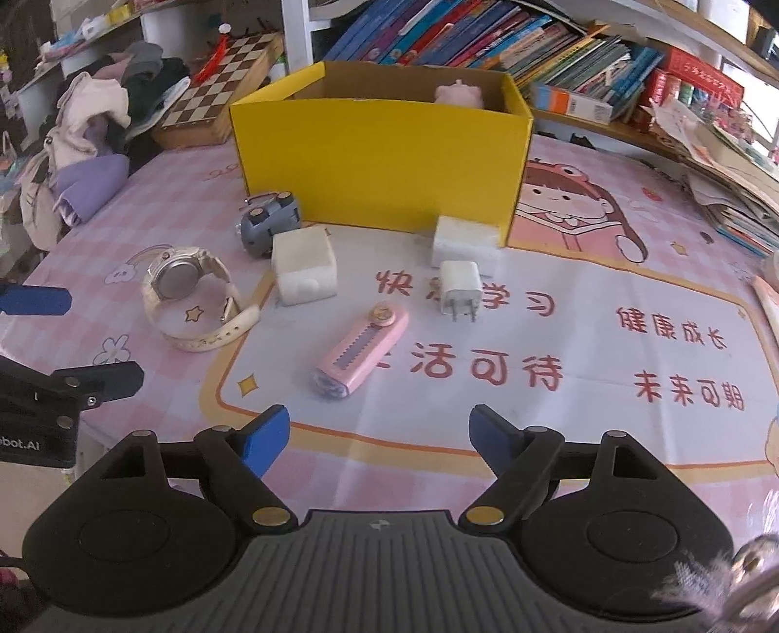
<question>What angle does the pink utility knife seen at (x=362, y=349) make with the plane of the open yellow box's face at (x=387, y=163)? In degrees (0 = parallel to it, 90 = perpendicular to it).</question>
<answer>66 degrees</answer>
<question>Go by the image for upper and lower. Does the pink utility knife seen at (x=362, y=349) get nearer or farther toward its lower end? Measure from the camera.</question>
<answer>nearer</answer>
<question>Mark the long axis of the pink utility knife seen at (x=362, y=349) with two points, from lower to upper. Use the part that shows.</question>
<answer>(x=322, y=393) and (x=402, y=306)</answer>
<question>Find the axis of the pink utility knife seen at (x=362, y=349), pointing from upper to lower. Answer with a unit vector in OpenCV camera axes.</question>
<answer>[-0.59, 0.64, -0.49]</answer>
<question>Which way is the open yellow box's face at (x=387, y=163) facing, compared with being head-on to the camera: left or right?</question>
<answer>left</answer>
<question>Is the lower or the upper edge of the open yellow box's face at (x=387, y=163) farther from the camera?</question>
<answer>lower</answer>
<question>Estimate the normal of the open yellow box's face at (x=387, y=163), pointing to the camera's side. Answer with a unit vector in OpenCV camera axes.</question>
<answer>[-0.21, 0.74, -0.64]</answer>
